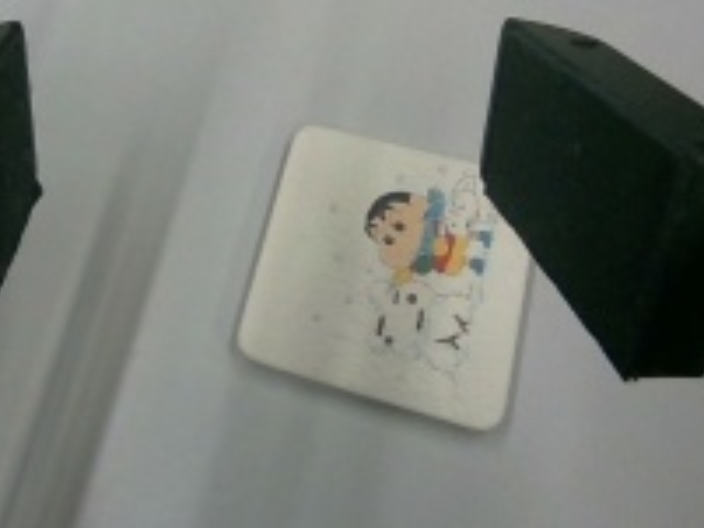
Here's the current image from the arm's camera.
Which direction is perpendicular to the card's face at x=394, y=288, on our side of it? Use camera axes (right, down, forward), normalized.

[0.07, -0.20, -0.98]

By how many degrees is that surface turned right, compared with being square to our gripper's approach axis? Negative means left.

-8

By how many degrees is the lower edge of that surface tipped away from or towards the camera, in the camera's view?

Towards by 10°.

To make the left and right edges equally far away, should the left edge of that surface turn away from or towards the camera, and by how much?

Turn it away from the camera by 7°.

